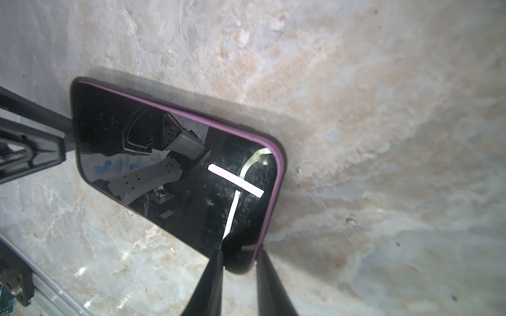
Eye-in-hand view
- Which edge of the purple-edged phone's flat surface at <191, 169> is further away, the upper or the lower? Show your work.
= Normal (right, down, forward): x=-0.27, y=0.23, z=-0.93
Result: Lower.
